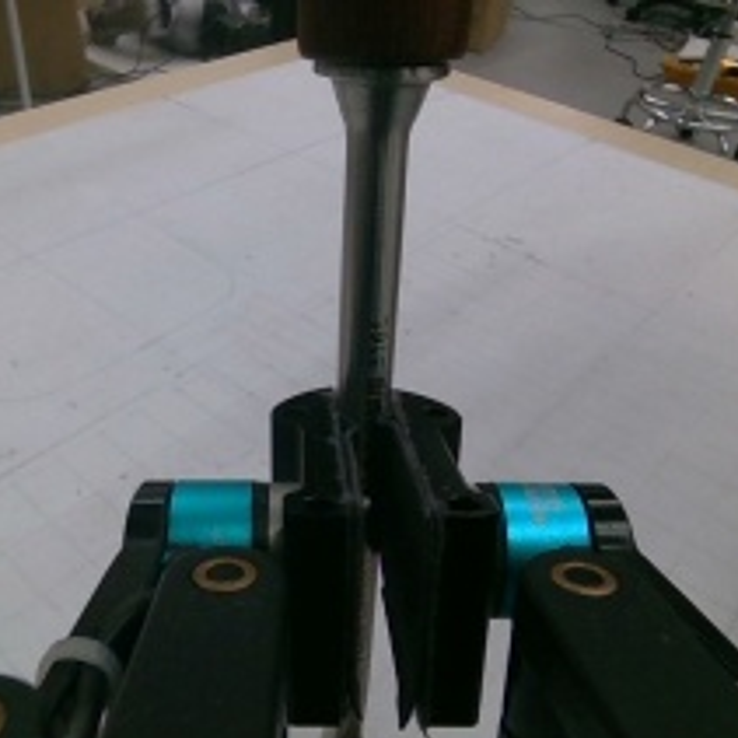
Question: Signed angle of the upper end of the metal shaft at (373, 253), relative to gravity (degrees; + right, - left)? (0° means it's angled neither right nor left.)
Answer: -6

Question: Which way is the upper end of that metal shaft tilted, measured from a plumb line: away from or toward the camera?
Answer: away

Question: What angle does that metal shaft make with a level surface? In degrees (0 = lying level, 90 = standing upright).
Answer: 65 deg

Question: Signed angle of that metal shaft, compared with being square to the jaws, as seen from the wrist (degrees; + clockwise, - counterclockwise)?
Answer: 1

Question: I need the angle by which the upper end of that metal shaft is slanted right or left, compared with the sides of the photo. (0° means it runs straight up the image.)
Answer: right by 3 deg

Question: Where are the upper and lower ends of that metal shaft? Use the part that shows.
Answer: (383, 65) and (363, 425)

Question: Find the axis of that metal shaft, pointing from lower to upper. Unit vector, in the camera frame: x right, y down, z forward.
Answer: x=0.05, y=-0.97, z=-0.23

